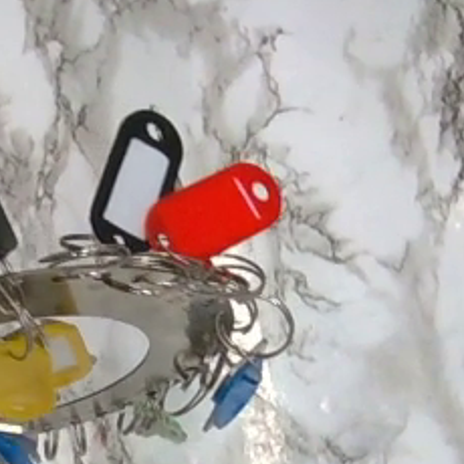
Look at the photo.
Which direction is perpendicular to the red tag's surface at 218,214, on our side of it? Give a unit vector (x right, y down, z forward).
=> [0.55, -0.34, -0.76]
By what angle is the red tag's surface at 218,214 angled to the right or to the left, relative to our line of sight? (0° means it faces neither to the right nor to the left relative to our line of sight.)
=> 35° to the right
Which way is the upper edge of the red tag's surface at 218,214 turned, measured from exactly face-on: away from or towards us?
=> Away from us
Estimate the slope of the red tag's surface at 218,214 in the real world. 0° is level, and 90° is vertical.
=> 31°
